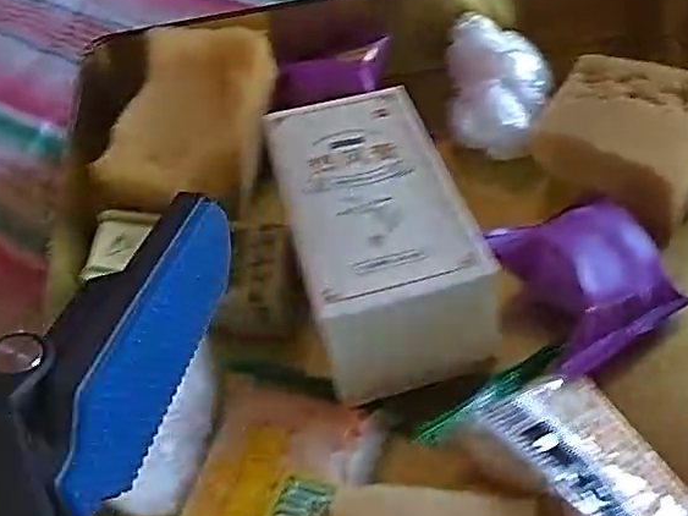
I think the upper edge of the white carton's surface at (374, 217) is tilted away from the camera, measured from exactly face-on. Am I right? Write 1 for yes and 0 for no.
1
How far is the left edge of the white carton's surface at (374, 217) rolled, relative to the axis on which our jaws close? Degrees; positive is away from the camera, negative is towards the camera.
1
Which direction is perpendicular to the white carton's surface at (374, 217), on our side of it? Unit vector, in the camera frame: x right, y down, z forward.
x=-0.10, y=-0.65, z=-0.75
